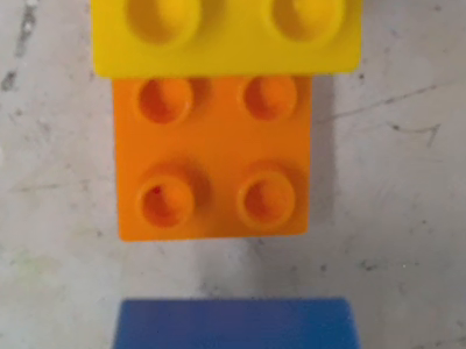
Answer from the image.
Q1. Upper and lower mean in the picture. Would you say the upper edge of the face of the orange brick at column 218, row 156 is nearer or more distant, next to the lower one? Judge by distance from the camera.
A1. nearer

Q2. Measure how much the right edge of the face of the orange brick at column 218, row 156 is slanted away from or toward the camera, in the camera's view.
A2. away by 5°

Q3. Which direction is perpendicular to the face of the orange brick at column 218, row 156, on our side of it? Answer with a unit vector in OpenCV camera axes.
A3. [0.09, 0.36, -0.93]

